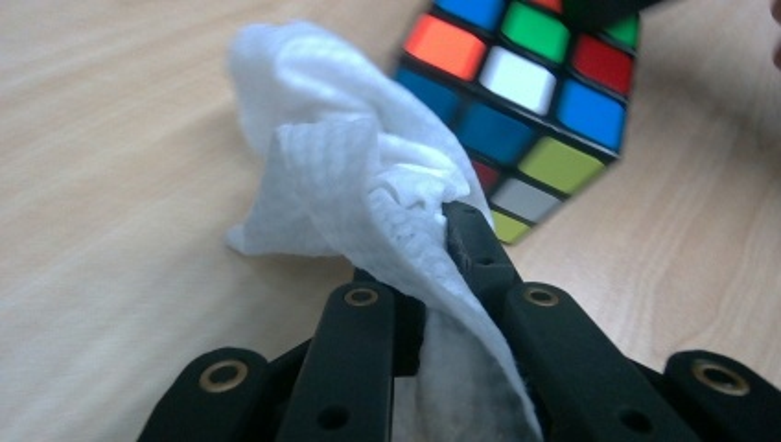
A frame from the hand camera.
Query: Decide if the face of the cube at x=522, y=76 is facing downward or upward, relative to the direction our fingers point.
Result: Up
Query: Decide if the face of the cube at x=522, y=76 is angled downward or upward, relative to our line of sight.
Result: Up
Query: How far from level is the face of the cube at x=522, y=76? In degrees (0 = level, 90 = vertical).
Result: 6°
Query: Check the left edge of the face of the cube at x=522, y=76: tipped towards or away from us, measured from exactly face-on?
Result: Towards
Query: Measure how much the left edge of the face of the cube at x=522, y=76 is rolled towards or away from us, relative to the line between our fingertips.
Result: Towards by 7°
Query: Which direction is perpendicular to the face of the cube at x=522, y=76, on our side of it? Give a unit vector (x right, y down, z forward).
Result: [0.12, -0.33, -0.94]
